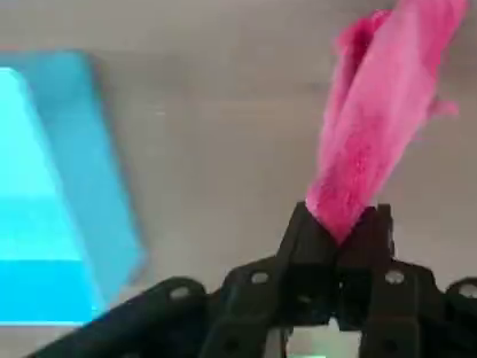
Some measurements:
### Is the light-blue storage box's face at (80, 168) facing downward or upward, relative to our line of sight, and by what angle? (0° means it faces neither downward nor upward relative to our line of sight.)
0 degrees

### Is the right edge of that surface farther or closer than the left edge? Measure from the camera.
farther

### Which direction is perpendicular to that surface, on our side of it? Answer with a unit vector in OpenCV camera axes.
[0.94, -0.02, -0.33]

